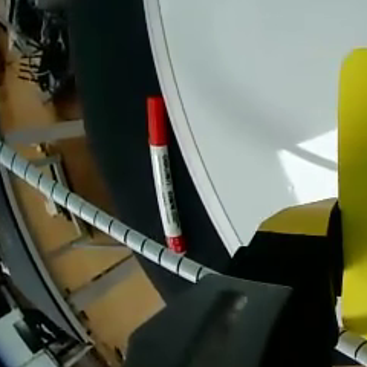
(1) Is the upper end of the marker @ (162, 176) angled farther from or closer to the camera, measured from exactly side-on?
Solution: Closer
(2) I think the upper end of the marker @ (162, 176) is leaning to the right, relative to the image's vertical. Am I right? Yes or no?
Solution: No
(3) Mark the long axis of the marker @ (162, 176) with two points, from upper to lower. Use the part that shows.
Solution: (155, 95) and (178, 255)
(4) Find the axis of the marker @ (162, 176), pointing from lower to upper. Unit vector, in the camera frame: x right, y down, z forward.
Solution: (-0.09, -0.94, -0.33)
